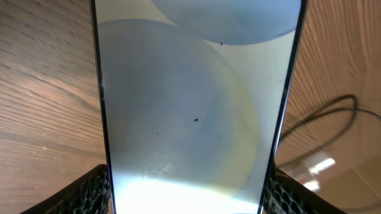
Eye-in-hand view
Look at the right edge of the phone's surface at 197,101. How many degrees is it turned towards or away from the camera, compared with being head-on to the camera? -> 3 degrees towards
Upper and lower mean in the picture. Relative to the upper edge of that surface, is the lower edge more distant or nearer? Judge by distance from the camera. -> more distant
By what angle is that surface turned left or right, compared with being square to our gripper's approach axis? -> 4 degrees left
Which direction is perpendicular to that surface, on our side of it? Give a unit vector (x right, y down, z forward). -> [-0.08, 0.28, -0.96]
